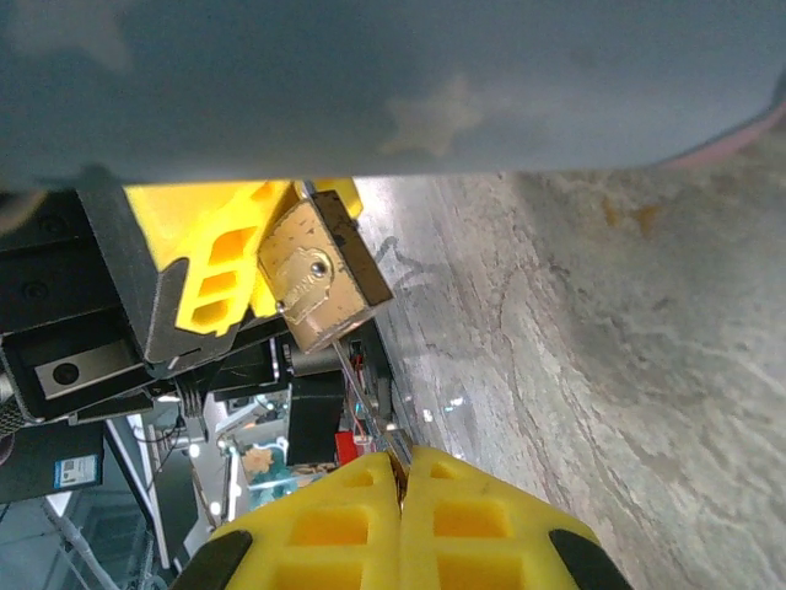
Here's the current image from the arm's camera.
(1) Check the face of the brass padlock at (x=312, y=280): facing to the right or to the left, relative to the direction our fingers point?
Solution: Left
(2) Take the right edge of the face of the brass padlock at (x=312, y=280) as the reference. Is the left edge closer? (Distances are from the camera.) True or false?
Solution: False
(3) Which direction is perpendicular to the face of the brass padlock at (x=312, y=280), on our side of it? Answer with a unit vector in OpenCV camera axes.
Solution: (-0.56, 0.28, -0.78)
